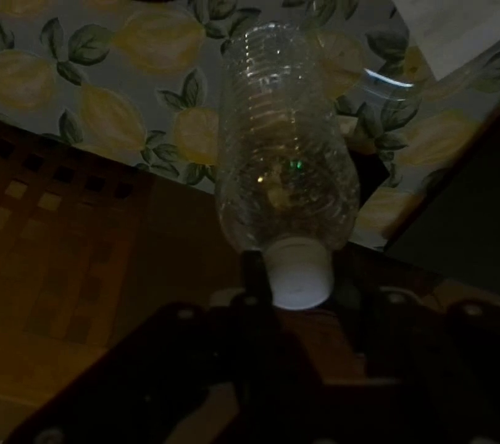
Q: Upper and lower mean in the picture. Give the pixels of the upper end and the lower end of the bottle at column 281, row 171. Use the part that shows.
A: column 258, row 26 and column 303, row 309
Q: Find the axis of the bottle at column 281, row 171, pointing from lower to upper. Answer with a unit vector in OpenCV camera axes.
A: (-0.07, -0.80, 0.60)
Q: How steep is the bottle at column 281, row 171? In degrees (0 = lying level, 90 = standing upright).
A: 74°
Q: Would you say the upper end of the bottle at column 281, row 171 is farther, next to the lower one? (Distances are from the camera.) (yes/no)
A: Yes
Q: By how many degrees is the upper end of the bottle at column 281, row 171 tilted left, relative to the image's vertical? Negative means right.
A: 9
